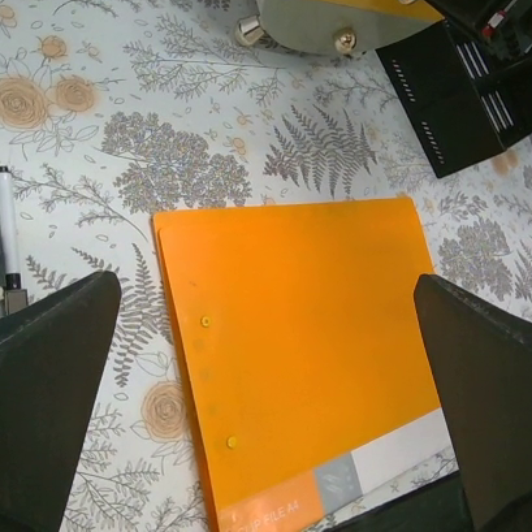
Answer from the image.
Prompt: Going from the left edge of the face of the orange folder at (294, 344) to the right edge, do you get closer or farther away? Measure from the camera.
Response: Farther away

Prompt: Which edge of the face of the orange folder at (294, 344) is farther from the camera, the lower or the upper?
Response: The upper edge

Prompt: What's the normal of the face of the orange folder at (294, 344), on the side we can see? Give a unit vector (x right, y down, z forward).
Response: [0.56, -0.25, -0.79]

